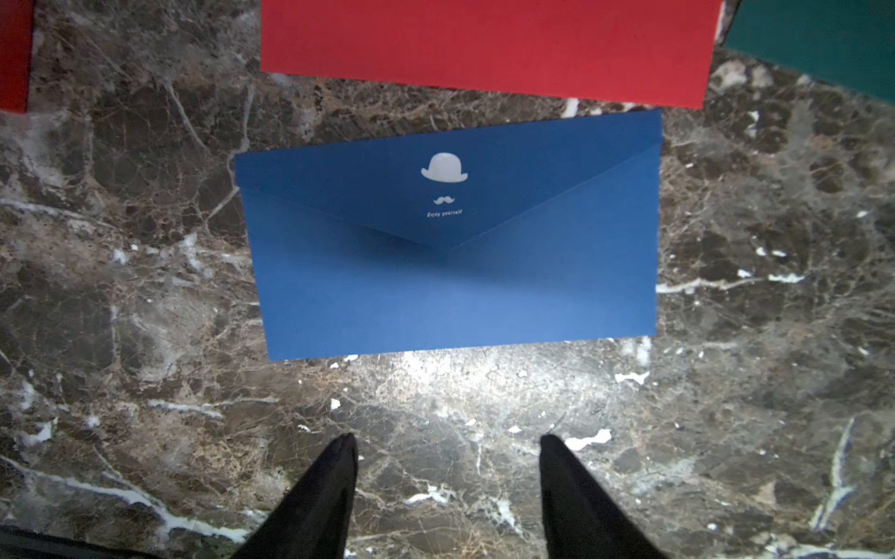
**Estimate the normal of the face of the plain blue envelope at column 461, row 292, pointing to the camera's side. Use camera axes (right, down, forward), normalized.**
[-0.02, 0.21, -0.98]

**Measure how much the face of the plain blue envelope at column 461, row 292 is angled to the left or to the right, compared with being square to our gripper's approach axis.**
left by 3 deg

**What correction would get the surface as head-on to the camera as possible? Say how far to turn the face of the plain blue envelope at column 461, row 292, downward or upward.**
turn it up by 14 deg

